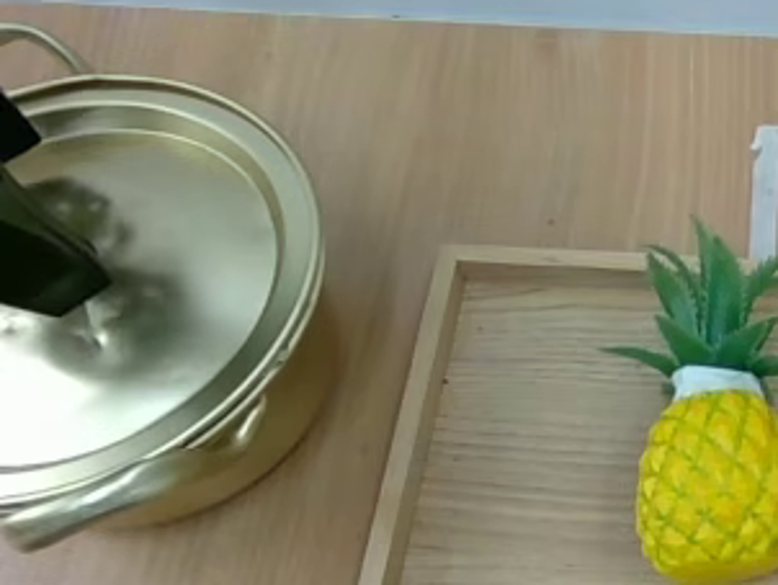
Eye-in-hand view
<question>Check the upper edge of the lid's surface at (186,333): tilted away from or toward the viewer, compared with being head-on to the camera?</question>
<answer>away from the viewer</answer>
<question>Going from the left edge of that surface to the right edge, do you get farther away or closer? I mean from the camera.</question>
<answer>closer</answer>
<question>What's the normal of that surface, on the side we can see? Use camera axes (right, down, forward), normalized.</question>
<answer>[-0.28, -0.51, -0.81]</answer>
